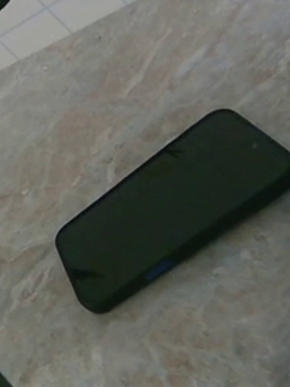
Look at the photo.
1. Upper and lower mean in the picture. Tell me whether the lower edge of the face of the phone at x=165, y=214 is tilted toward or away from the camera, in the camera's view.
toward
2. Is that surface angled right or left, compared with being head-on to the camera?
left
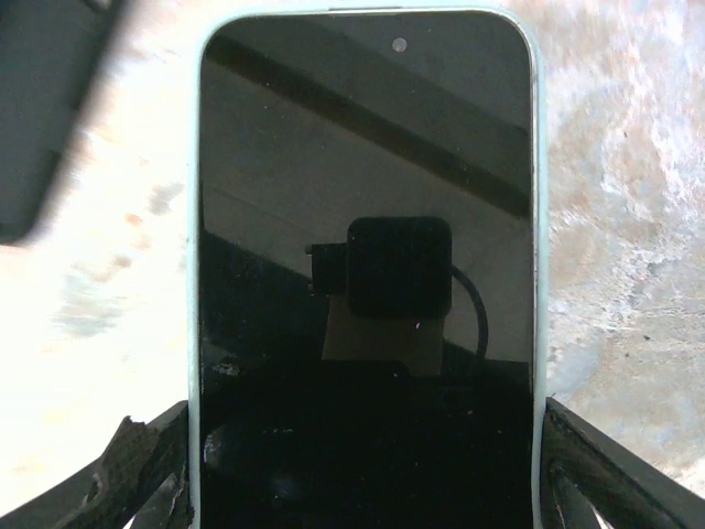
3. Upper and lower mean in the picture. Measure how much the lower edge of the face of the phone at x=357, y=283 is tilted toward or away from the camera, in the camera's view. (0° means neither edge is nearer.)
1° toward
